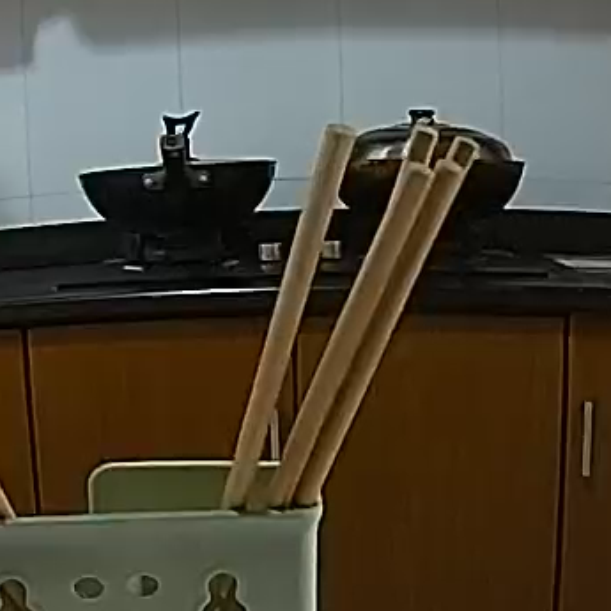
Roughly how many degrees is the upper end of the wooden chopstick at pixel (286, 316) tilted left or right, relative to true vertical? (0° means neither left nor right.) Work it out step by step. Ends: upper (342, 125); lower (231, 509)
Axis, lower to upper (right, down, forward): (0.25, -0.86, -0.45)
Up: (-0.01, -1.00, -0.08)
Result: 16° right
